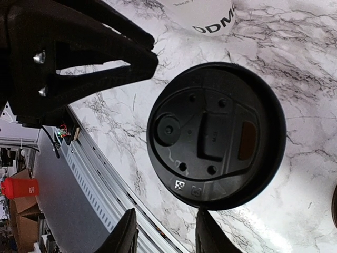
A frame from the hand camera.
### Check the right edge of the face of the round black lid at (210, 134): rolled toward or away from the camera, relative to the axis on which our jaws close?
toward the camera

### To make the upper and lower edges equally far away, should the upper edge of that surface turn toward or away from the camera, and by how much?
turn it 4 degrees toward the camera

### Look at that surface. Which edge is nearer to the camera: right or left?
the right edge

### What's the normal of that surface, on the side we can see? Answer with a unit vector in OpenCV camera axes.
(-0.54, -0.11, -0.83)

